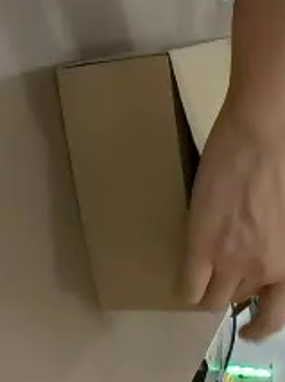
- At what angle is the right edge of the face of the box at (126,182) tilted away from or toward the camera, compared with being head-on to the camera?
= 26° toward the camera
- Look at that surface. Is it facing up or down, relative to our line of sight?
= down
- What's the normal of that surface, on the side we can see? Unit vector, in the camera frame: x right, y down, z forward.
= [-0.39, 0.35, -0.85]
